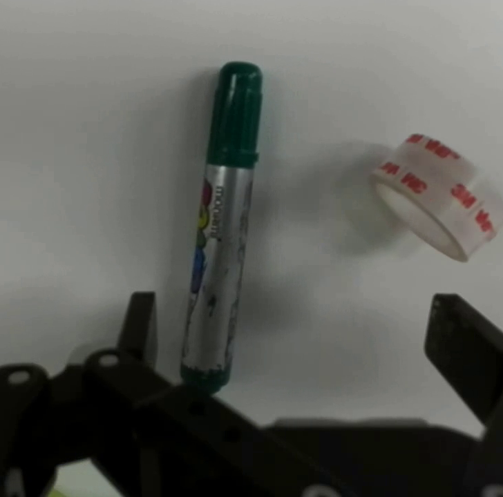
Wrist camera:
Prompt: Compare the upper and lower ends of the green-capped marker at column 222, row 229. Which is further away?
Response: lower

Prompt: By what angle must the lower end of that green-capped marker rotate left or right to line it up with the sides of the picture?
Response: turn it 8° right

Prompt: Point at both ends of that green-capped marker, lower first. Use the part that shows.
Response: column 199, row 391 and column 246, row 62

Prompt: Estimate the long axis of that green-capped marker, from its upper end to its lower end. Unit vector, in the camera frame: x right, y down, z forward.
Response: (-0.15, 0.97, 0.19)

